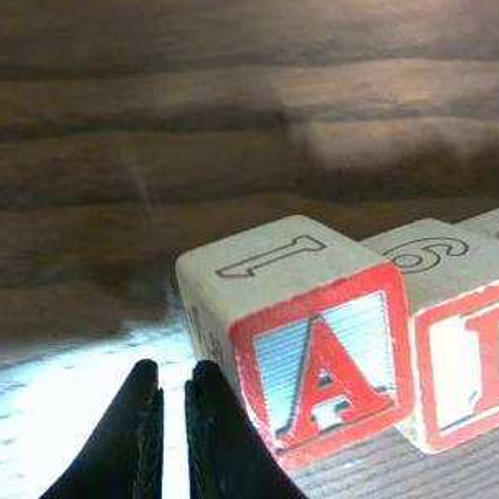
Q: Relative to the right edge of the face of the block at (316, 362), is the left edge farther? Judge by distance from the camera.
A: No.
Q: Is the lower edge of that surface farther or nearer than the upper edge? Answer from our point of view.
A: Farther.
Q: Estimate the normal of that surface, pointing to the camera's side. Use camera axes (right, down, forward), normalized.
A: (0.37, 0.26, -0.89)
